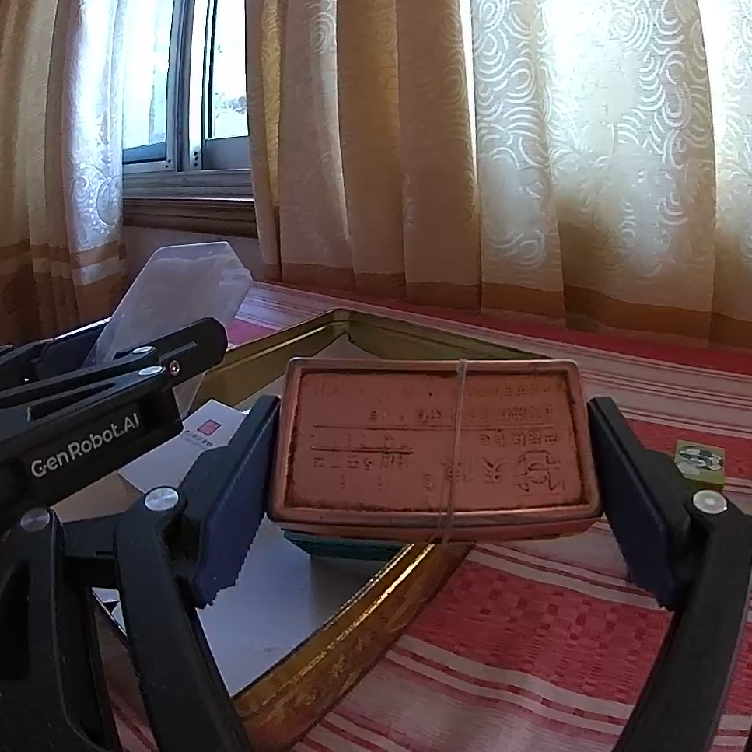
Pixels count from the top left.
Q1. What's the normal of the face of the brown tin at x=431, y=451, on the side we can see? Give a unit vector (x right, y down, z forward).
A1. [-0.08, -0.48, -0.87]

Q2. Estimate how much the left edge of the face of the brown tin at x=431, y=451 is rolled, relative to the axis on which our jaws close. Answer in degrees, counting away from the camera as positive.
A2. -1

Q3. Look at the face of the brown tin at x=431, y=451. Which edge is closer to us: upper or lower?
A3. Lower

